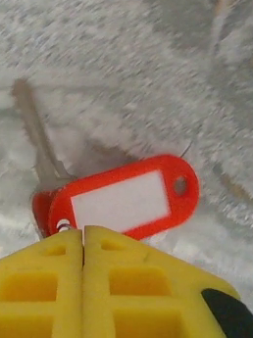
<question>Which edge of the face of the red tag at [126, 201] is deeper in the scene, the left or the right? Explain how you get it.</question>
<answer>Normal (right, down, forward): (0.32, 0.07, -0.95)
Result: Right</answer>
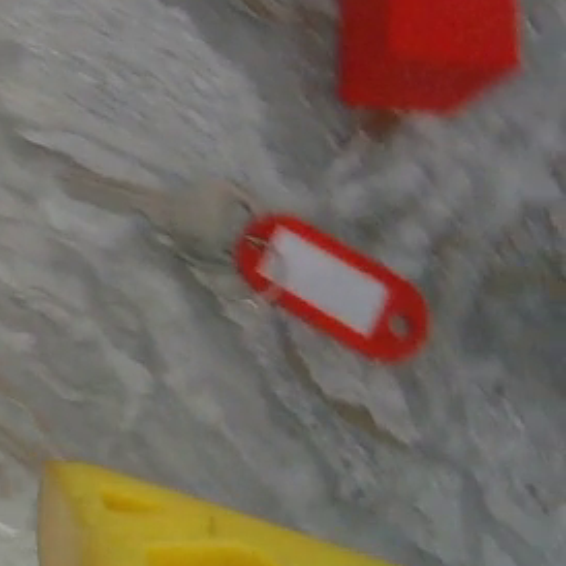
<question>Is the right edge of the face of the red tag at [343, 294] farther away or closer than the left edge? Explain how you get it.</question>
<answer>Normal (right, down, forward): (0.38, -0.20, -0.90)
Result: Farther away</answer>
